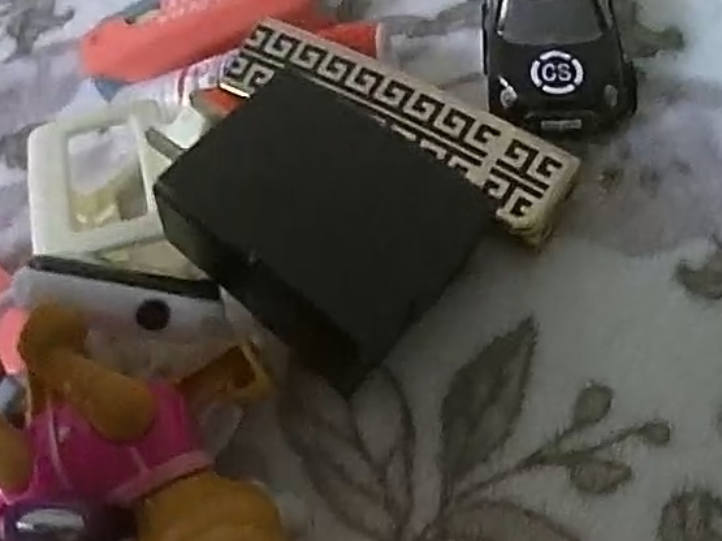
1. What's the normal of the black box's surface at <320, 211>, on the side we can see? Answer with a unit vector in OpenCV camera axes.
x=0.07, y=-0.46, z=-0.88
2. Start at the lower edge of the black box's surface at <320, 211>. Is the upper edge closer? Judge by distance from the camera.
no
